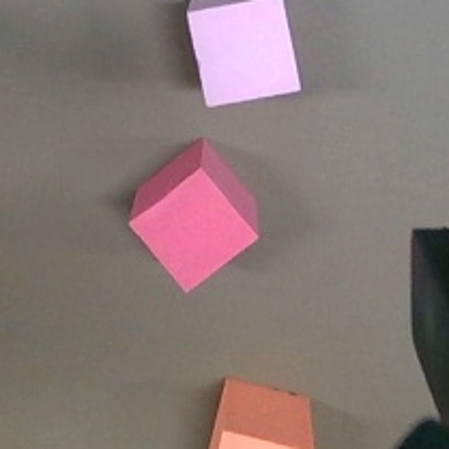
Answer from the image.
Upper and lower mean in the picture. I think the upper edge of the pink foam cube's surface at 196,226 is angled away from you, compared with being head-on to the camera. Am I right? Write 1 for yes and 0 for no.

0

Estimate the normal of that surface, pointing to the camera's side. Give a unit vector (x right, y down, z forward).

(-0.03, 0.45, -0.89)

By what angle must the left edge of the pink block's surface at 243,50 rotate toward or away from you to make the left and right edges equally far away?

0 degrees

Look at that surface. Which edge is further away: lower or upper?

lower

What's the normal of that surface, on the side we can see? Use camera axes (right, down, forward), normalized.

(-0.02, 0.43, -0.90)

